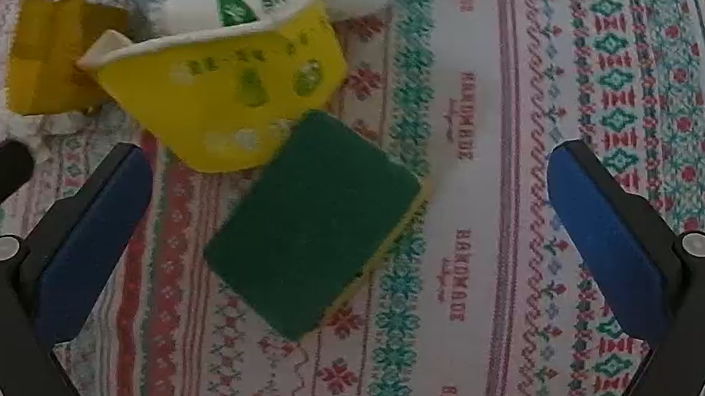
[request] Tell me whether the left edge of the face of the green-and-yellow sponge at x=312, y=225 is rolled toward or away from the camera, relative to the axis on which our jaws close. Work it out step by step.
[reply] Normal (right, down, forward): (-0.27, -0.06, -0.96)
Line between the fingertips: (1.00, 0.00, 0.01)
Result: away
